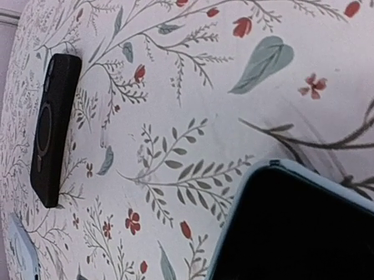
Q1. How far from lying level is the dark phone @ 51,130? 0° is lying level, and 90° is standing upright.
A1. 0 deg

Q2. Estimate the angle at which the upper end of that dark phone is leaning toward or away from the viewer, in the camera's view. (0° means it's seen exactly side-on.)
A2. 11 deg toward

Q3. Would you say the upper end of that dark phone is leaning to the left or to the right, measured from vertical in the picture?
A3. Right

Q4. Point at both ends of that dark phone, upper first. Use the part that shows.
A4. 68,54 and 44,206

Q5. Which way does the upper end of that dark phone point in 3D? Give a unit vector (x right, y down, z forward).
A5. (0.25, -0.96, -0.13)

